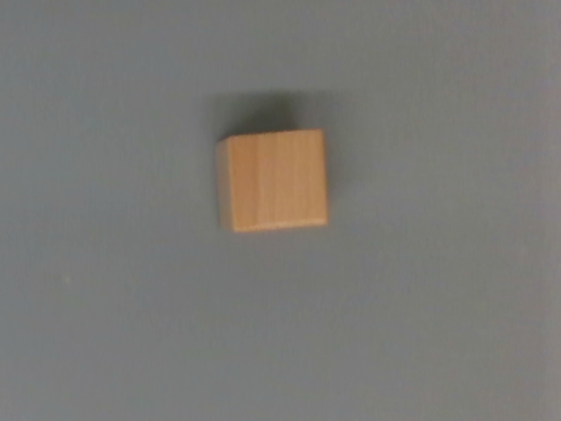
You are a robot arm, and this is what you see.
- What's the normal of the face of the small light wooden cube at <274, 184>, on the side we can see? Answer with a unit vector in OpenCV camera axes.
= (0.20, 0.03, -0.98)
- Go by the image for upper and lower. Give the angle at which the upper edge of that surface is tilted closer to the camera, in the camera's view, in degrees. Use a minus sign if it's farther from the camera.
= 0
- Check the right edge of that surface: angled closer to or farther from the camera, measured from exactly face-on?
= farther
